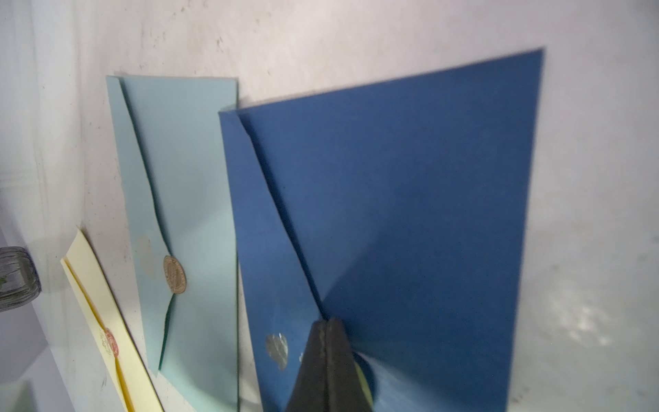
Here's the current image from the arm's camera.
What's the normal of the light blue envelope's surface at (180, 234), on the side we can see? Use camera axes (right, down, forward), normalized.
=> x=-0.45, y=0.23, z=-0.86
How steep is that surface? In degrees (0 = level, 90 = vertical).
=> 0 degrees
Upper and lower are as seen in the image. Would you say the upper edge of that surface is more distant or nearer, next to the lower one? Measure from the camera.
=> nearer
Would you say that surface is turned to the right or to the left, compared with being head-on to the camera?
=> left
